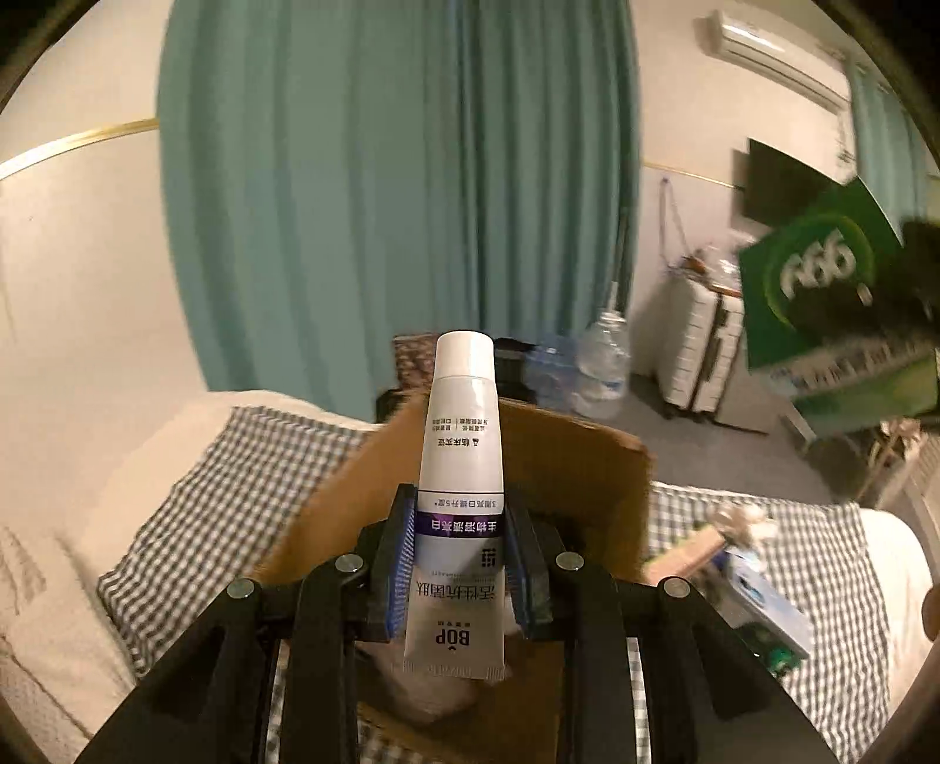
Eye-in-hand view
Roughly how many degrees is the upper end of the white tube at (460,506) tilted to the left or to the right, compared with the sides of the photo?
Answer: Right by 2°
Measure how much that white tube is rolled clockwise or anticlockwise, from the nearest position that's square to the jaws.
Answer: Clockwise by 3°
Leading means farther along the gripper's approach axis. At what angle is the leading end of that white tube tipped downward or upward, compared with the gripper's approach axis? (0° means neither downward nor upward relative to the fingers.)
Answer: Up by 53°
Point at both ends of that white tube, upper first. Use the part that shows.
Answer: (466,331) and (452,678)
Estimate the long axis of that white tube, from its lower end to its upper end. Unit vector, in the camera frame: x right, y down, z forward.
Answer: [0.02, -0.91, 0.42]
